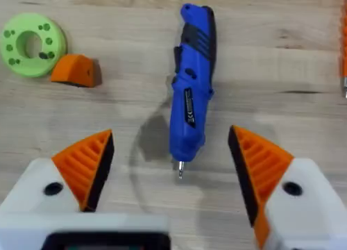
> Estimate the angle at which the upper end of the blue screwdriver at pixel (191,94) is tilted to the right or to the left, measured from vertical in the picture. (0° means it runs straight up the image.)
7° right
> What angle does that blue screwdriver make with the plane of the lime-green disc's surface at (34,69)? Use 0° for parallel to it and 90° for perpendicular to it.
3°
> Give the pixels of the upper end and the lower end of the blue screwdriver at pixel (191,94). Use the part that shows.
(202,4) and (180,178)
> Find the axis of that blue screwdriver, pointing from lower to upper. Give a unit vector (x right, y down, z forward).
x=0.12, y=-0.99, z=-0.02
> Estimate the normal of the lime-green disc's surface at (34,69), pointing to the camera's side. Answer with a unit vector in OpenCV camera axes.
x=-0.03, y=0.06, z=-1.00
